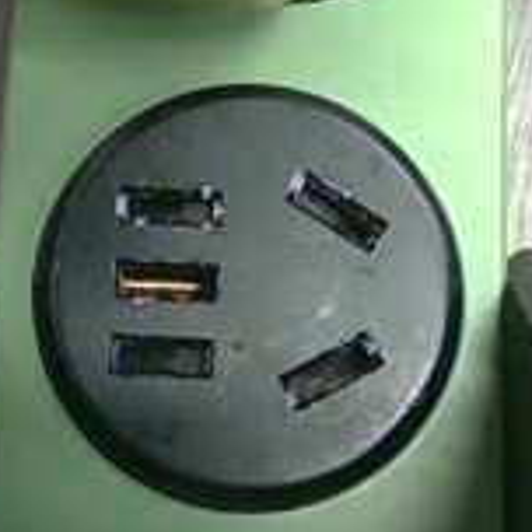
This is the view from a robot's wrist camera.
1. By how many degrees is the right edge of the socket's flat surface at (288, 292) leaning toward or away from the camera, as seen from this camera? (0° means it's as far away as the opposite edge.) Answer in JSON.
{"direction": "away", "degrees": 6}
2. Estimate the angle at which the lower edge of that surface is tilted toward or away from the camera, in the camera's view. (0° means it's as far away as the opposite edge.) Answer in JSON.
{"direction": "toward", "degrees": 11}
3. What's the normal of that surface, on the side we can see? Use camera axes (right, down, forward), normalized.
x=0.08, y=-0.20, z=-0.98
